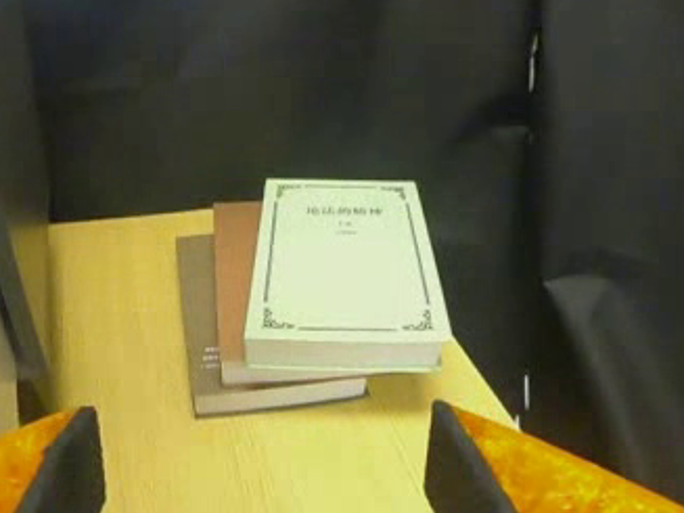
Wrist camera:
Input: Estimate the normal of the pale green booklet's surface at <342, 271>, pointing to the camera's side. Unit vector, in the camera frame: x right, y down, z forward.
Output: [-0.01, -0.74, -0.67]
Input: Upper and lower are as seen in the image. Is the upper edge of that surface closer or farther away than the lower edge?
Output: farther away
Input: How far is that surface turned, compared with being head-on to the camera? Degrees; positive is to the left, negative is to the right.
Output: 1
